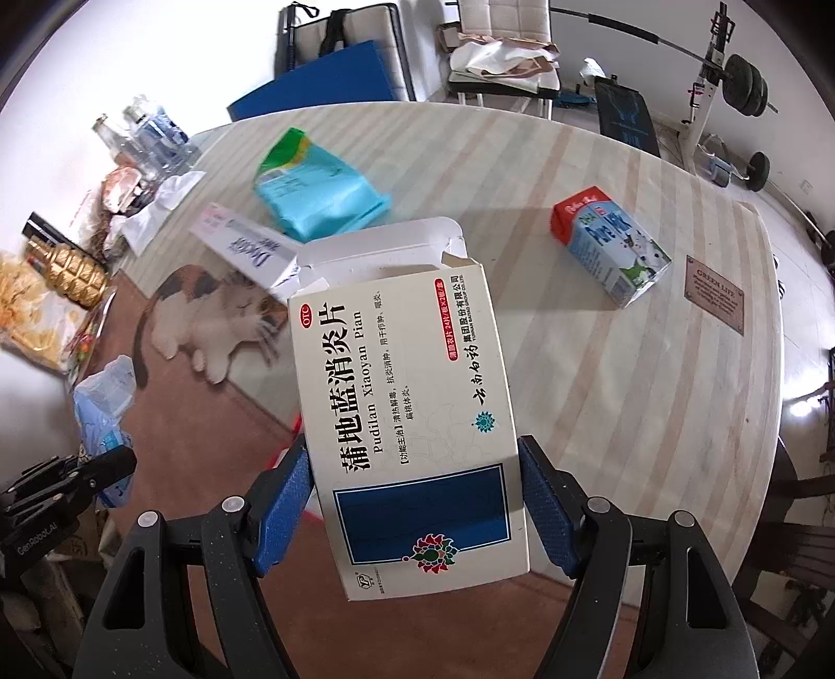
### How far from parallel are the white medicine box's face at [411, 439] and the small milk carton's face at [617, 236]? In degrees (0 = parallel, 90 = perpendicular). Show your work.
Normal (right, down, forward): (-0.01, -0.17, -0.99)
Other normal: (-0.23, -0.36, -0.90)
Result: 17°

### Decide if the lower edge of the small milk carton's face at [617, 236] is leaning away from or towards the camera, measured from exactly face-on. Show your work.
Normal (right, down, forward): (-0.23, -0.36, -0.90)
Result: Towards the camera

